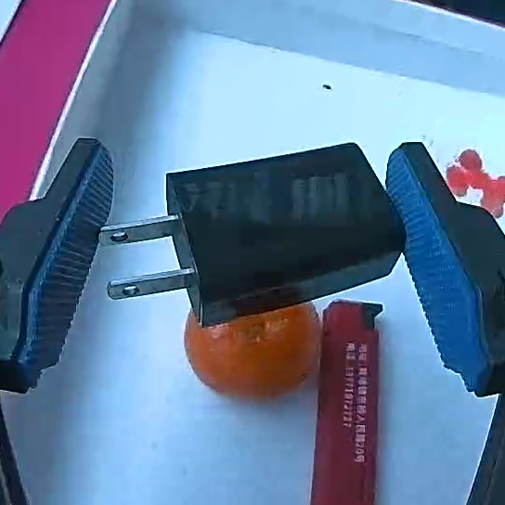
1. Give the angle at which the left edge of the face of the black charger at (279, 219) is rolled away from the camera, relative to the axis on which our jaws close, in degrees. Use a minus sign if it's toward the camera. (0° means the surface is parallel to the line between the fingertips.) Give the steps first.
Normal (right, down, forward): (0.11, -0.37, -0.92)
Line between the fingertips: (1.00, 0.00, 0.03)
Result: -5
